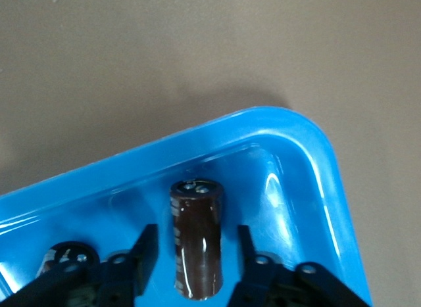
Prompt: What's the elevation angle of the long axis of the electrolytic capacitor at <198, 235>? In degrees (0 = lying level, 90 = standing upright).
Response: 0 degrees

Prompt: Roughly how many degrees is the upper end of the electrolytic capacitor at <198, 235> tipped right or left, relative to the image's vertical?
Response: 0 degrees

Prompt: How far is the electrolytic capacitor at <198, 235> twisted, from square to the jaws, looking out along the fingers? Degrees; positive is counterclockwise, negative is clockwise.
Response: -2

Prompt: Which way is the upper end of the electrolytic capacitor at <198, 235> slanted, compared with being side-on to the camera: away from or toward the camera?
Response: Toward the camera

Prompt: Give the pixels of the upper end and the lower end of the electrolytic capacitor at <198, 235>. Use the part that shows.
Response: <198, 179> and <198, 300>

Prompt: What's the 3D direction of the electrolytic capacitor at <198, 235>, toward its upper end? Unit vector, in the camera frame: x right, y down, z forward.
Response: (0.01, -0.98, -0.20)

